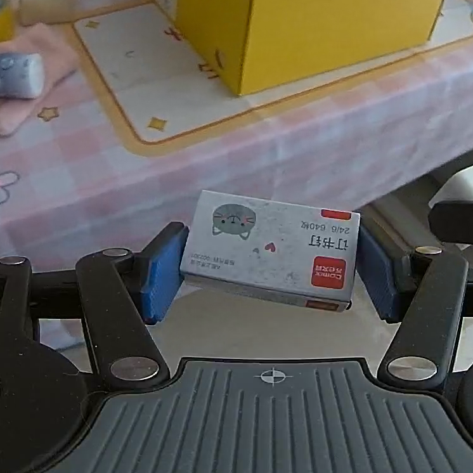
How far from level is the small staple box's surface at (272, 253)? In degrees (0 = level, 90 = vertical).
14 degrees

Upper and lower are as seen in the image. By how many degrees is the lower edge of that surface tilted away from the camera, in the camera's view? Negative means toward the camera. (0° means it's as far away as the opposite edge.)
-21

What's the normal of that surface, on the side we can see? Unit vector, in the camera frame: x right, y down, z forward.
[-0.04, -0.39, -0.92]

